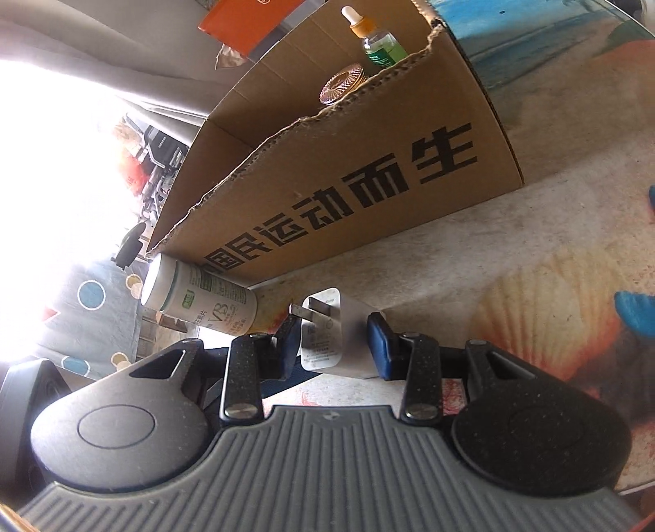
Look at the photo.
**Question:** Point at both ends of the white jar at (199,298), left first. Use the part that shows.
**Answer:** (146,276) and (254,319)

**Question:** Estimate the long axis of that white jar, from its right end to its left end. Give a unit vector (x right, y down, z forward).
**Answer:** (-0.70, -0.37, -0.61)

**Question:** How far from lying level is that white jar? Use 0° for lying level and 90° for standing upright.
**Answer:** 87 degrees

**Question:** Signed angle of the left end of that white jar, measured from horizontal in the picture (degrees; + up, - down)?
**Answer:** 21

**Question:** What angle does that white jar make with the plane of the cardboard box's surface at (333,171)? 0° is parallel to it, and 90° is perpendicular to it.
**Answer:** 5 degrees

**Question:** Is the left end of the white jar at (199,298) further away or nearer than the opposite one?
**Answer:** nearer

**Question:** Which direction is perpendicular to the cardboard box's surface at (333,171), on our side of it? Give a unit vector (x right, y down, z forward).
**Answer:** (-0.03, 0.92, -0.39)

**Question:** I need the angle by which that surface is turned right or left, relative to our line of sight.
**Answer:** left by 2 degrees

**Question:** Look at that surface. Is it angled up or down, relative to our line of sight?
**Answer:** down

